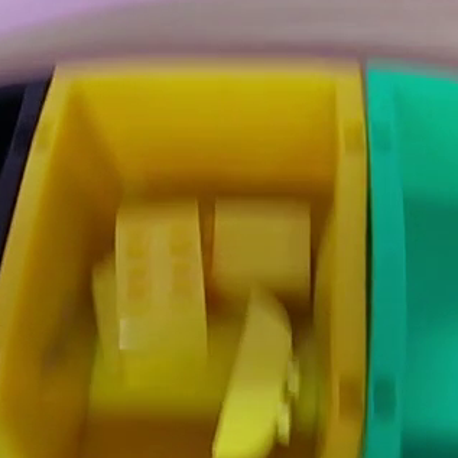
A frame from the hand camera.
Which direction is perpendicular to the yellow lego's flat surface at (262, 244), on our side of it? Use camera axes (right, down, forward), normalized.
(-0.09, -0.47, -0.88)

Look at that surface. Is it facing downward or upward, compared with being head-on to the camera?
Upward

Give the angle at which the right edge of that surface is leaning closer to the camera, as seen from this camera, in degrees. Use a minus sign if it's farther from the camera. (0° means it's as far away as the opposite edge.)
2

